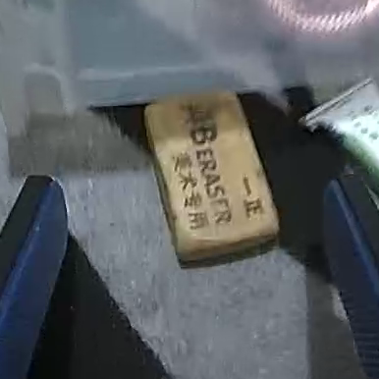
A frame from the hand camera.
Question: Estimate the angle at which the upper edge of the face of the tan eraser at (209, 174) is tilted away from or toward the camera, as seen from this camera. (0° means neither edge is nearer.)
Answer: away by 24 degrees

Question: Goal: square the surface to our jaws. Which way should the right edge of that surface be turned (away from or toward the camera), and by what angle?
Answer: turn it toward the camera by 3 degrees

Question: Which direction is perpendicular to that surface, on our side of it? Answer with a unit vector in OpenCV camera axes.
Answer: (0.06, -0.38, -0.92)

